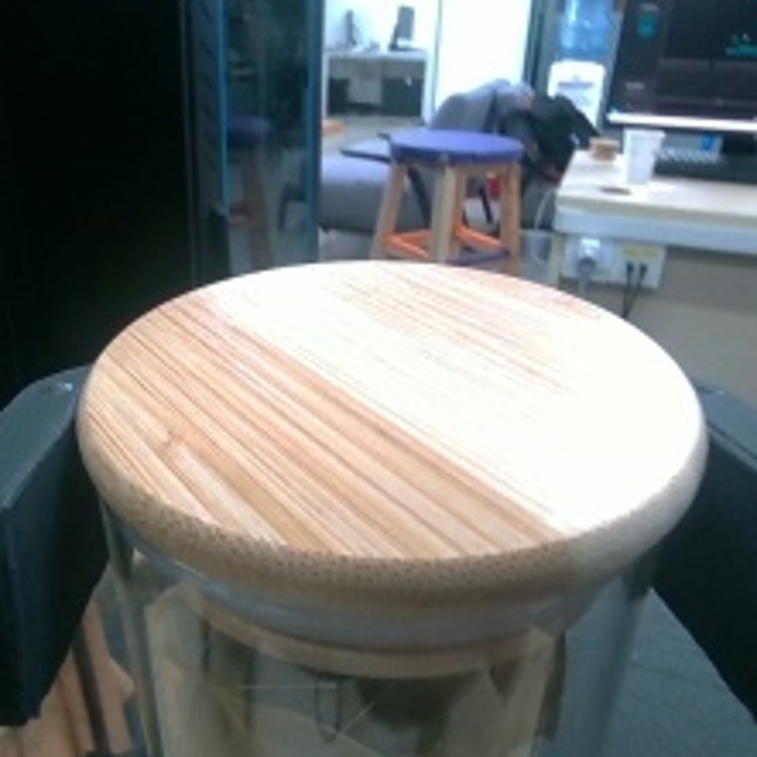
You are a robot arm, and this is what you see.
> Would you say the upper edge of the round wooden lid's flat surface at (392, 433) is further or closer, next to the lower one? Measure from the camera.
Further.
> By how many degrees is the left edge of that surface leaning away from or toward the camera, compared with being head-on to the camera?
5° toward.
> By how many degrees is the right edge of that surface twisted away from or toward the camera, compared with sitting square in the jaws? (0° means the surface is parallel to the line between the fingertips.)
1° toward.
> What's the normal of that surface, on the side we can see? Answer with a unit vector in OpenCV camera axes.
(0.03, -0.86, -0.51)
